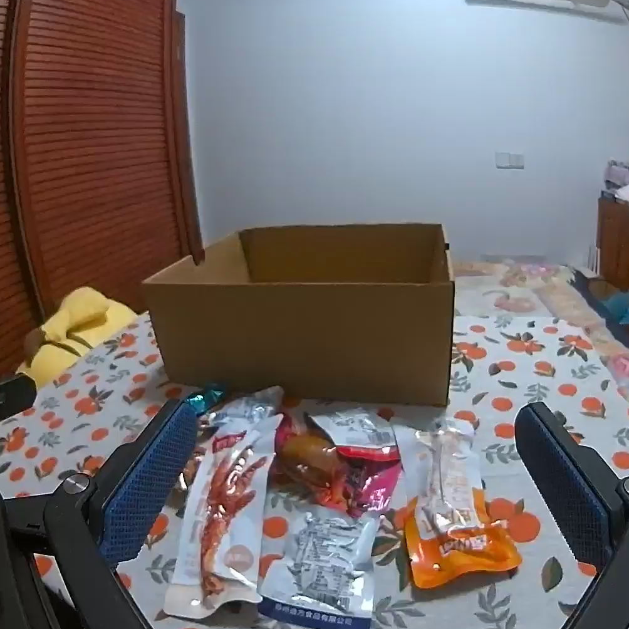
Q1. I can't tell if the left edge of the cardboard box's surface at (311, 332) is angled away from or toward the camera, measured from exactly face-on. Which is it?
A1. Away.

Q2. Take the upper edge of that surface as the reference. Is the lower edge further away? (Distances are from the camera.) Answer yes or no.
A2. Yes.

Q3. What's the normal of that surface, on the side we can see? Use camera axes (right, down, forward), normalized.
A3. [-0.26, 0.46, -0.85]

